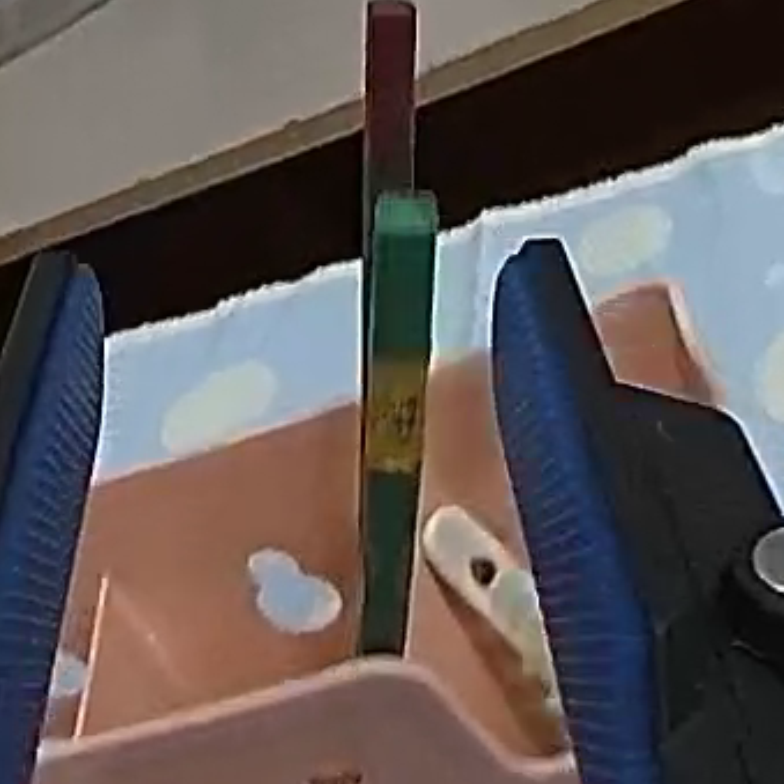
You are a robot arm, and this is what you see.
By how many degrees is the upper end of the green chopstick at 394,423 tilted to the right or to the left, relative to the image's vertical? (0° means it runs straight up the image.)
3° to the right.
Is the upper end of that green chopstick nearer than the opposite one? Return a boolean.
True
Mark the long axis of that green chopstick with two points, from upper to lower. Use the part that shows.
404,190 and 380,655
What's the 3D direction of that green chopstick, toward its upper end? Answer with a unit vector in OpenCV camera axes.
(0.03, -0.74, -0.67)
